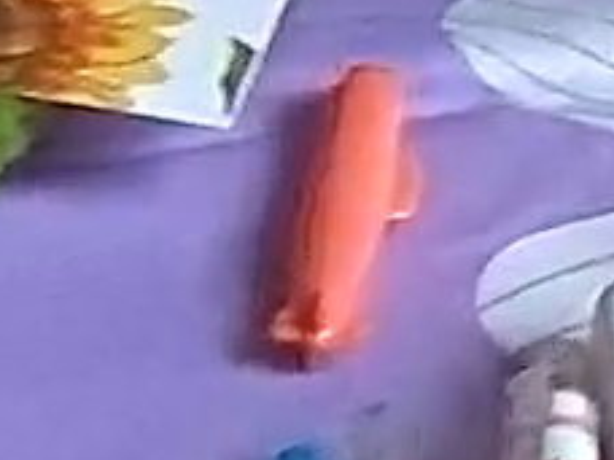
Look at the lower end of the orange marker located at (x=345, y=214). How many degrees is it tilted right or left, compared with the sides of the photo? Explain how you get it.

Ends: lower (x=309, y=366); upper (x=382, y=64)
Result: 14° left

